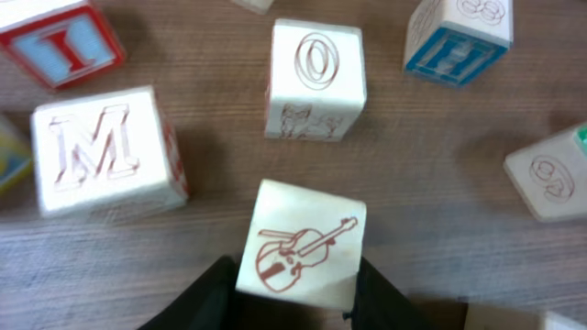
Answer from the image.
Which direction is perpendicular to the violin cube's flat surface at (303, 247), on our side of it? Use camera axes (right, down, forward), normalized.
x=0.06, y=-0.27, z=-0.96
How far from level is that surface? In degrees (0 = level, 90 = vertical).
5 degrees.
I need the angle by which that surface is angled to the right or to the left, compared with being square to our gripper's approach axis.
5 degrees to the right.
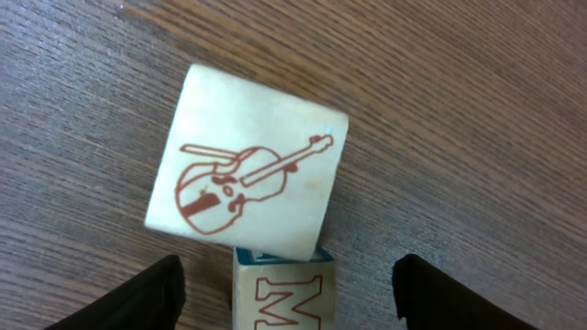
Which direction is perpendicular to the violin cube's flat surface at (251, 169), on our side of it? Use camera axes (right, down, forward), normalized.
x=0.21, y=0.02, z=-0.98
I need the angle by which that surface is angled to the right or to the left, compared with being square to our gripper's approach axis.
13 degrees to the right.
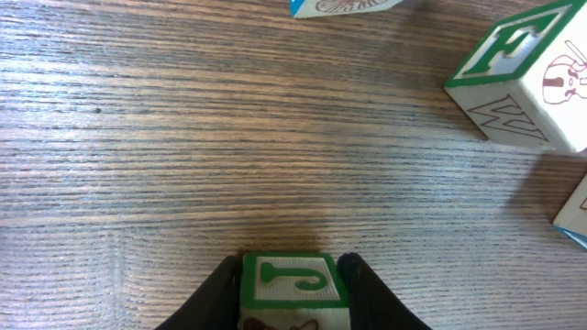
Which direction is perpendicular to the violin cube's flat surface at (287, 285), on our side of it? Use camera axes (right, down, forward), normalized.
x=0.07, y=-0.98, z=-0.21
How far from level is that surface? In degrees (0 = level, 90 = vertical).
89 degrees.
